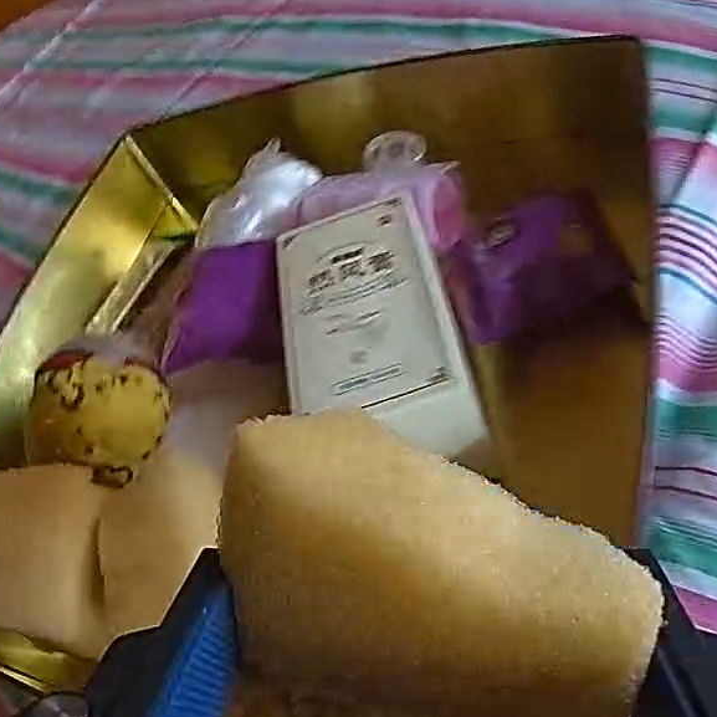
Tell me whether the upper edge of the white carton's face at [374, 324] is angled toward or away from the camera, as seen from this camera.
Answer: Away
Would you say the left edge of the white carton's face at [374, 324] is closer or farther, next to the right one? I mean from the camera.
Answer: Farther
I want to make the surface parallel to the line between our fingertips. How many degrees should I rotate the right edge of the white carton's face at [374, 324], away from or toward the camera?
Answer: Turn it 15° away from the camera
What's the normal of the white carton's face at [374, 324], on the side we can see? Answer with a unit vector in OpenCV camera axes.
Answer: [-0.32, -0.61, -0.72]
